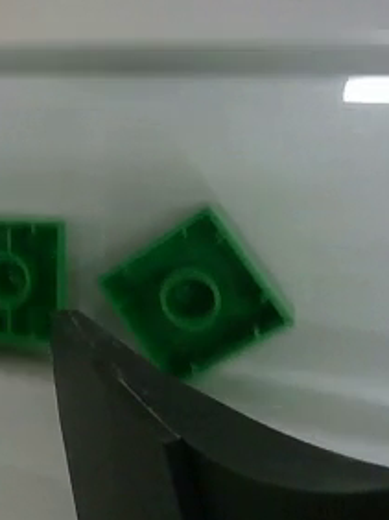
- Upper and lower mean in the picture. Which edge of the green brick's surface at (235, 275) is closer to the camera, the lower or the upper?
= upper
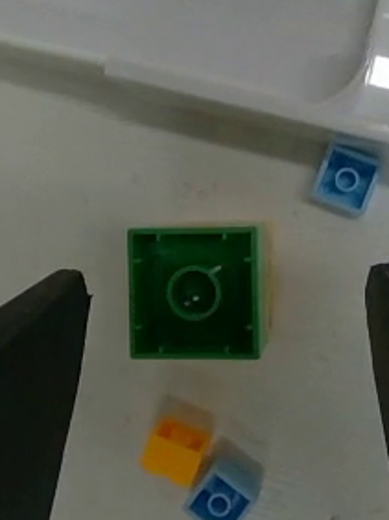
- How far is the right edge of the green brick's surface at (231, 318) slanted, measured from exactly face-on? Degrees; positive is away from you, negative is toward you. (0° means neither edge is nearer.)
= -16
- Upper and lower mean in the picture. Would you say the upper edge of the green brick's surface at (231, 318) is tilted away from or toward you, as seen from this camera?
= toward
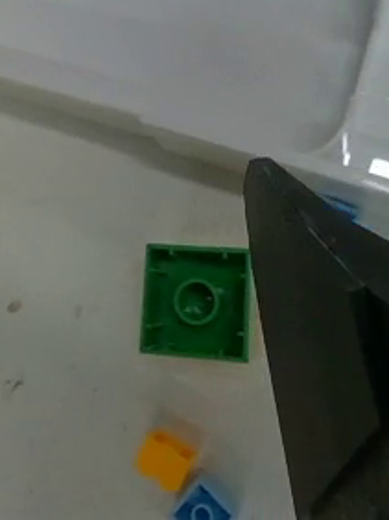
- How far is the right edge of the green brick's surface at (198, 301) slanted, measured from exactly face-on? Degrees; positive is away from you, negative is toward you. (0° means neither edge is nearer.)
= -14
